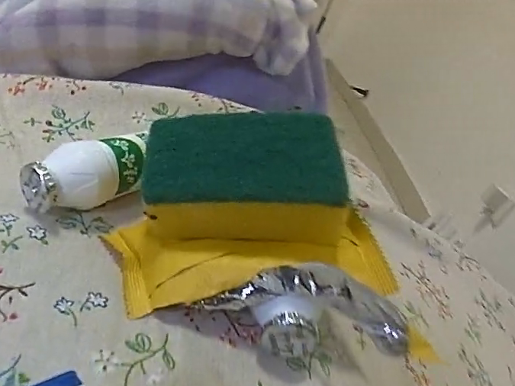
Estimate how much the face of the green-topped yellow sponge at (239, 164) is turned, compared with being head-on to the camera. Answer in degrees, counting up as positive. 46
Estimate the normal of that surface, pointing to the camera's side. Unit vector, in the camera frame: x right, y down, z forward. [-0.06, -0.68, -0.73]
